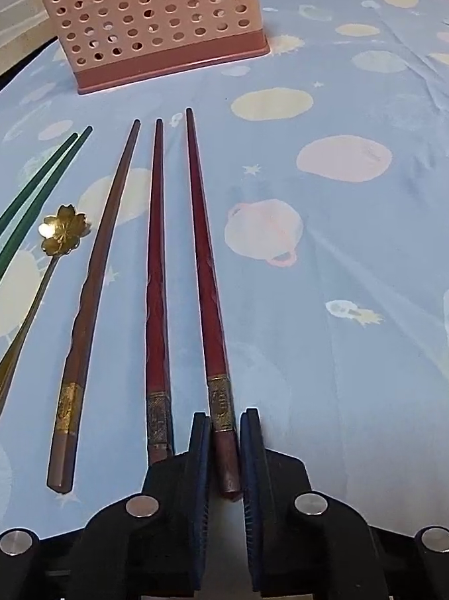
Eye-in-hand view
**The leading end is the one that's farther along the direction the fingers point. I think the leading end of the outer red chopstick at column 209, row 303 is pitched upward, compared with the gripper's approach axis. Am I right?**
Yes.

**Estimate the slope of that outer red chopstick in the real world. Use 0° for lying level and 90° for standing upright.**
0°.

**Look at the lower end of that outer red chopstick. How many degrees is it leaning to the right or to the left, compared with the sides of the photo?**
6° to the right.

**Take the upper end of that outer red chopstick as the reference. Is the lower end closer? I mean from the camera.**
Yes.

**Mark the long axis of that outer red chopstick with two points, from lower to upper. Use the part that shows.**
column 232, row 499 and column 189, row 109

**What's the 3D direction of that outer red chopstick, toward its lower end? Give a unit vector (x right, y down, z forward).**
x=0.11, y=0.77, z=-0.63

